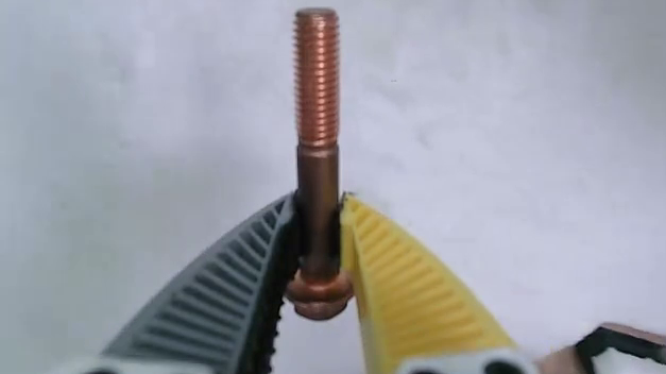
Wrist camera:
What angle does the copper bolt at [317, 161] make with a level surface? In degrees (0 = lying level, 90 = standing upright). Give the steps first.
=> Ends: lower [321, 319]; upper [314, 9]
Axis, upper to lower (right, down, forward): [0.01, 0.88, 0.47]
Up: [-0.14, 0.37, -0.92]
Result: 6 degrees.
